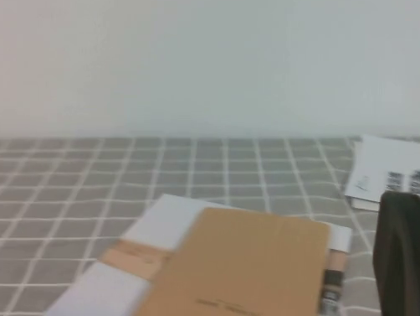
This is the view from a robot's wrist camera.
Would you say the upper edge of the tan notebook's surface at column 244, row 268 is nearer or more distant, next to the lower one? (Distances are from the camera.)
More distant
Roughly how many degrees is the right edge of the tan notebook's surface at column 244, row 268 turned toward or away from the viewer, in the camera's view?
2 degrees away
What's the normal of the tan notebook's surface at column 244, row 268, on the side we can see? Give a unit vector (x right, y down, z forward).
[-0.01, -0.91, -0.42]
